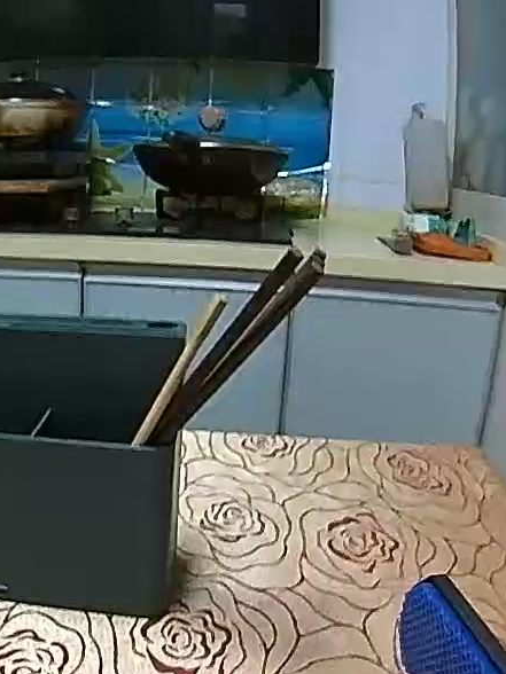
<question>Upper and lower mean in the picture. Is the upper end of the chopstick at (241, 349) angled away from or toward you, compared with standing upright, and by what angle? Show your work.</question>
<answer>Ends: upper (326, 255); lower (154, 442)
Axis, lower to upper (right, down, forward): x=0.61, y=-0.66, z=-0.44
Up: x=0.07, y=-0.97, z=-0.25
Result: toward by 19°</answer>
